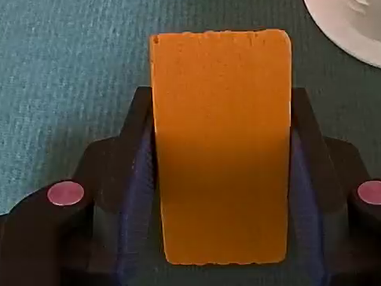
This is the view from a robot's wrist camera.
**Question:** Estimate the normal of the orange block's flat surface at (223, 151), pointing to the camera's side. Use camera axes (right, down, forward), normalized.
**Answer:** (-0.06, 0.40, -0.91)

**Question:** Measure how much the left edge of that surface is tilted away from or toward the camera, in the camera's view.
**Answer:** 0°

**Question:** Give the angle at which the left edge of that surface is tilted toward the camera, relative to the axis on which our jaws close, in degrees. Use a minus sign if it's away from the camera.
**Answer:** 0

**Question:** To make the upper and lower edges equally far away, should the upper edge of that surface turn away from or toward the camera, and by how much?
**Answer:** turn it 25° away from the camera

